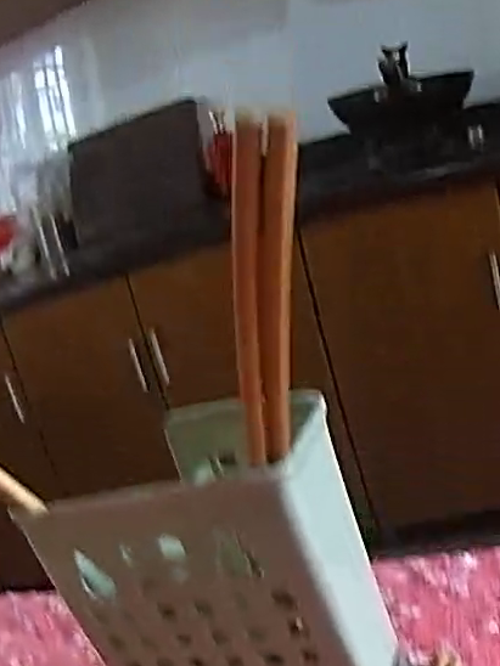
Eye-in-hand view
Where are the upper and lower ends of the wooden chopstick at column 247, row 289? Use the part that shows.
column 251, row 113 and column 256, row 466
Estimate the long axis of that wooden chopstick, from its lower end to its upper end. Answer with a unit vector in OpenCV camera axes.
(-0.04, -0.79, -0.61)
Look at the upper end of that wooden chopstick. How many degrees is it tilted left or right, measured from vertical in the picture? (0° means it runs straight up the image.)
1° left
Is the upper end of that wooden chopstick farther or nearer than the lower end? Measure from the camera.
nearer
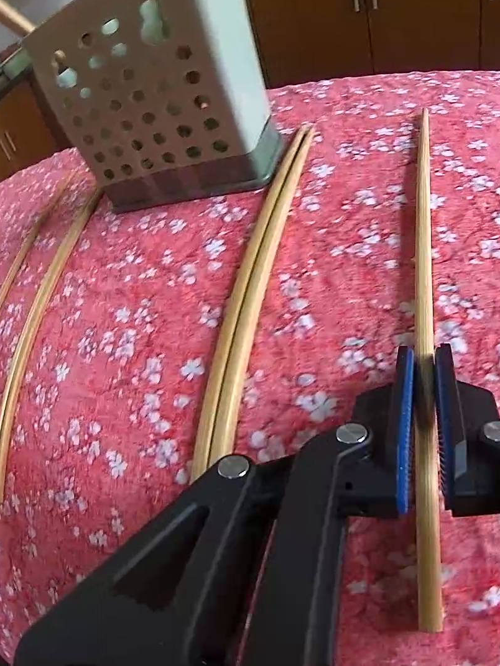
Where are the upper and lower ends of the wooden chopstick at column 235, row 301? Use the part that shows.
column 301, row 127 and column 196, row 481
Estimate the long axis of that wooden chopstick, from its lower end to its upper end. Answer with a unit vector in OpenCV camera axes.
(0.23, -0.87, 0.44)
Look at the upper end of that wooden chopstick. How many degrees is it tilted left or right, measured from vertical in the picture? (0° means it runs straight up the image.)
17° right
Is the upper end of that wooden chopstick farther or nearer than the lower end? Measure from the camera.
farther
